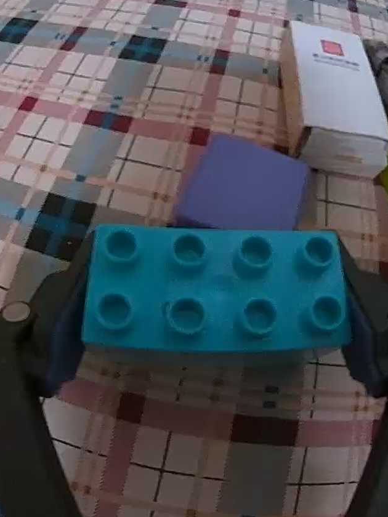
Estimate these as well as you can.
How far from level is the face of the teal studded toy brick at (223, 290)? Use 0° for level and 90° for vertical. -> 9 degrees
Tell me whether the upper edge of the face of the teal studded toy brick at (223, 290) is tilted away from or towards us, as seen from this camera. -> away
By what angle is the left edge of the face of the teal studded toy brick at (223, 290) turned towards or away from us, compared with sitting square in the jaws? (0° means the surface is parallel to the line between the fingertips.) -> towards by 2 degrees
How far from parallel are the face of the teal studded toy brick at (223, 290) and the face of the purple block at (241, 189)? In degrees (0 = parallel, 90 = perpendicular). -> 9 degrees
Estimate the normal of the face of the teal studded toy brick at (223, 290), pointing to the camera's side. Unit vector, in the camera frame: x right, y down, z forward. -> x=0.00, y=-0.23, z=-0.97
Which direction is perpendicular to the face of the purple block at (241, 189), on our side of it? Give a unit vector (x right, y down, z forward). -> x=0.06, y=-0.37, z=-0.93
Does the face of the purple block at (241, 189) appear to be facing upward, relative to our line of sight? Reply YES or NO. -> YES
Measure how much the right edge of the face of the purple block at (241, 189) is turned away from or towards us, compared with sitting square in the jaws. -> away by 5 degrees
